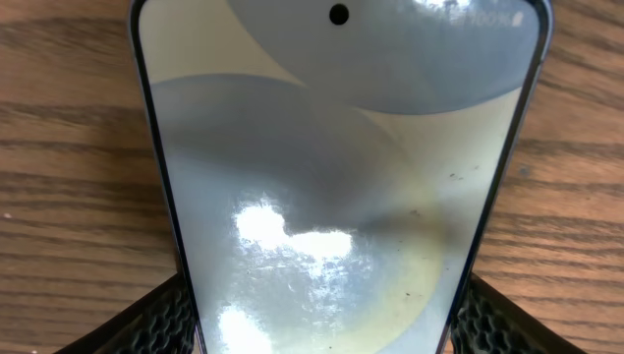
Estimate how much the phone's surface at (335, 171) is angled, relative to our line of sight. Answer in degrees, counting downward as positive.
24
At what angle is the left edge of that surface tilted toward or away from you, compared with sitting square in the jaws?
0°.
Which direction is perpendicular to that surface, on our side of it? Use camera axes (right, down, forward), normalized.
[0.01, 0.42, -0.91]
